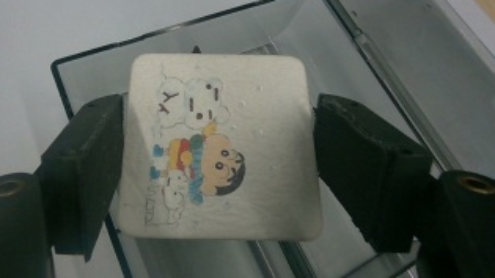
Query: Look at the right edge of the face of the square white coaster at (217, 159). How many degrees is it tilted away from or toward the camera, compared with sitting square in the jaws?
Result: 0 deg.
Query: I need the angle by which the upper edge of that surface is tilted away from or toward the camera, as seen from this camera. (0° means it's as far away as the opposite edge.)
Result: Away from the camera by 10 deg.
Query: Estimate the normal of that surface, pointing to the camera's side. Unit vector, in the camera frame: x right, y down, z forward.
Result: x=0.16, y=-0.23, z=-0.96
